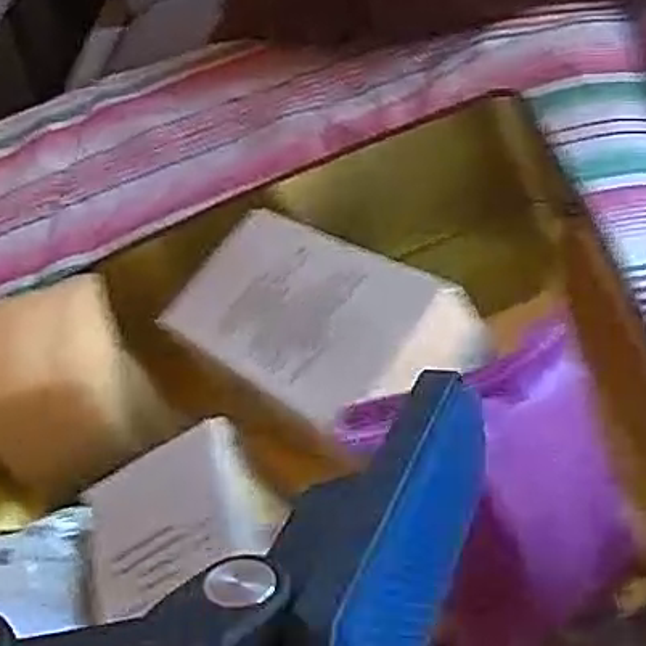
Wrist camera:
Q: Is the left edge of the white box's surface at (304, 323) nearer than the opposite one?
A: No
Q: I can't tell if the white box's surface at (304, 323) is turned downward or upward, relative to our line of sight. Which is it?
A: Up
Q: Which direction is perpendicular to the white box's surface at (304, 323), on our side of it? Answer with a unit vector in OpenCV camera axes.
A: [-0.52, -0.58, -0.62]
